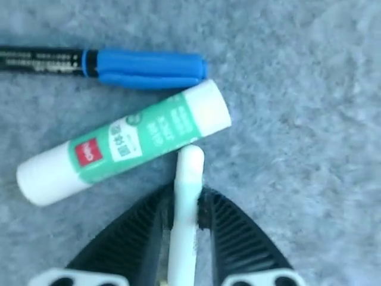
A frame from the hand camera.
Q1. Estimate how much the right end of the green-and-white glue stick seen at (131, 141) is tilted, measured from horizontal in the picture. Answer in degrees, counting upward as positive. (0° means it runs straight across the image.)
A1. 24

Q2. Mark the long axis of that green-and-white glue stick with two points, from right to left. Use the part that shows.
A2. (224, 101) and (21, 190)

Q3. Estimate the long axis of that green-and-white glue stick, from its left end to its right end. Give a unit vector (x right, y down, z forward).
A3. x=0.91, y=-0.40, z=-0.06

